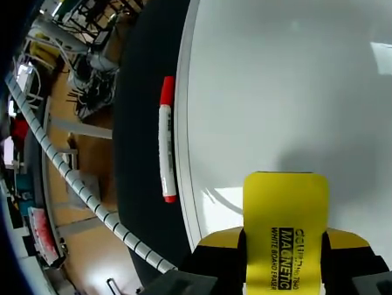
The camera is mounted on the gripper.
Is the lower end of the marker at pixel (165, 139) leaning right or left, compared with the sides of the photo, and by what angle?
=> right by 1°
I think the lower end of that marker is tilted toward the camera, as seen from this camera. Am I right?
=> yes
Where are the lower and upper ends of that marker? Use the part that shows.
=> (170, 202) and (168, 76)
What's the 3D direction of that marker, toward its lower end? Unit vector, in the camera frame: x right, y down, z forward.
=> x=0.06, y=0.99, z=-0.14
